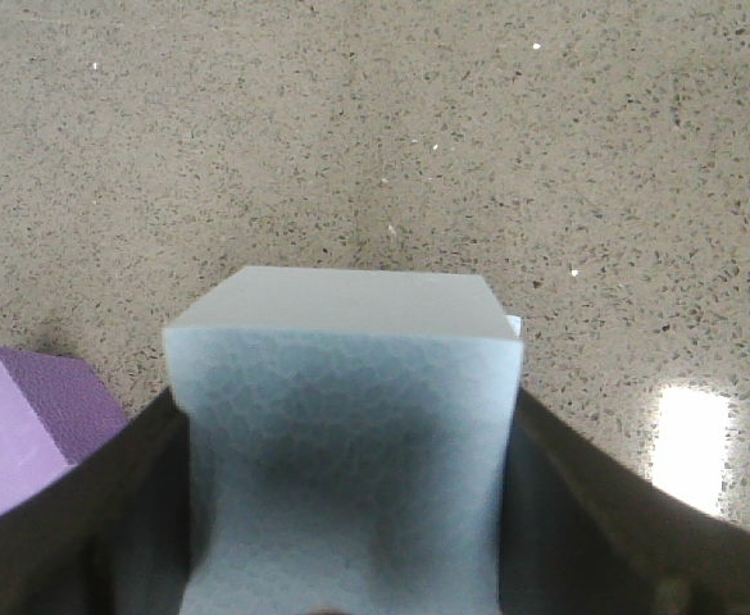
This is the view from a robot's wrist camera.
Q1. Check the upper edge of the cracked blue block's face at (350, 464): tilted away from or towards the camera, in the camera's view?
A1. Towards the camera

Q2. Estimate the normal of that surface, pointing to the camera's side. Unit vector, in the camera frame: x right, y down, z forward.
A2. (0.02, 0.25, -0.97)

